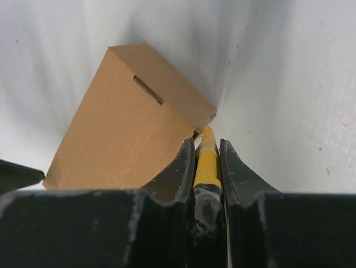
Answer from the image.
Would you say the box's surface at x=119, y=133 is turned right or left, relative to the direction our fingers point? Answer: Left.
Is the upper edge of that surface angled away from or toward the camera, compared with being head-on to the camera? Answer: Toward.
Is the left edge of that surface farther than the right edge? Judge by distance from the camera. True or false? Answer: True.
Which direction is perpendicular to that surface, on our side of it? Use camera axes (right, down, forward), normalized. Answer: (-0.47, 0.31, -0.82)
